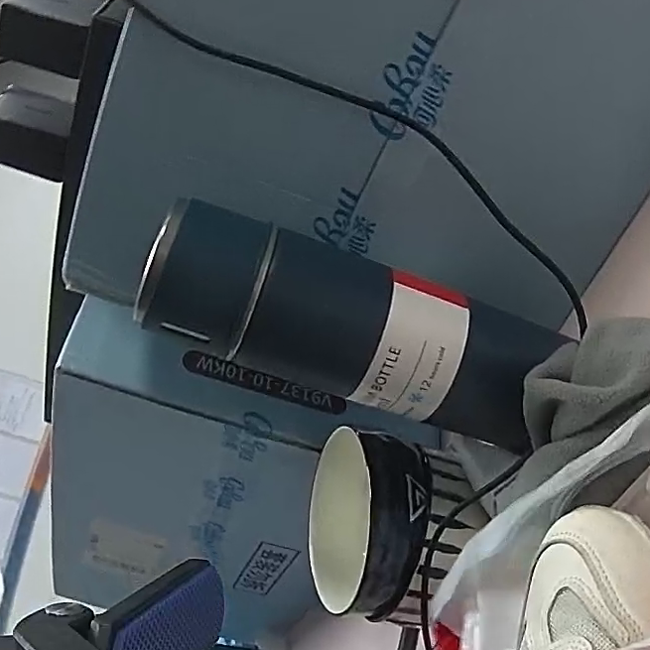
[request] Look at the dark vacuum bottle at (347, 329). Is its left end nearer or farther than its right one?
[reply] nearer
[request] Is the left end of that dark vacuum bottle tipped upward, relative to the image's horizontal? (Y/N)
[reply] Y
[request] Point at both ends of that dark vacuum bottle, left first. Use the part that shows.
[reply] (149, 256) and (545, 403)
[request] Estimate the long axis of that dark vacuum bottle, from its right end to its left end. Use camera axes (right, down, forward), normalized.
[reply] x=-0.92, y=-0.34, z=-0.18
